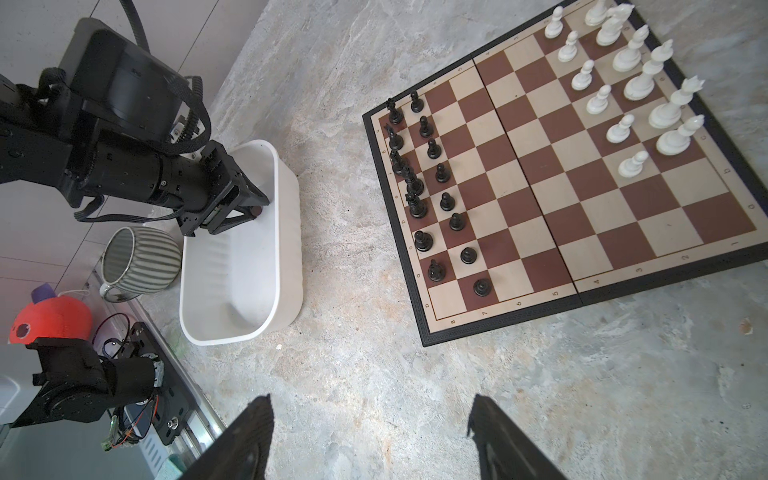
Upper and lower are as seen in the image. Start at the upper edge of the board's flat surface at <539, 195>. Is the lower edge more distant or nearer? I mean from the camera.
Nearer
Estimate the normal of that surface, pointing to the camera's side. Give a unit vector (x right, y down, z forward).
[-0.32, -0.26, -0.91]
